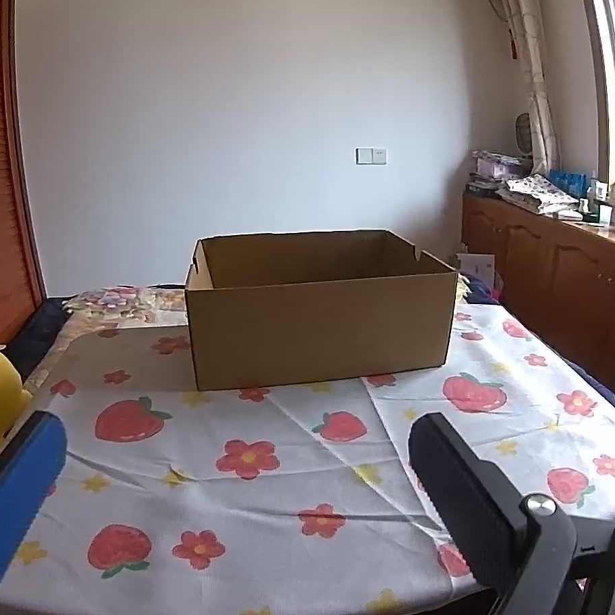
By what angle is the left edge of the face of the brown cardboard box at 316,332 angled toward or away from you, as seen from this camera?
14 degrees toward
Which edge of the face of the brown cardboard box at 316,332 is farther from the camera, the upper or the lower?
Lower
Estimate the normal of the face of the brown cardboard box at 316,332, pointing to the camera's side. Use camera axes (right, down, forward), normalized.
[0.20, 0.41, -0.89]
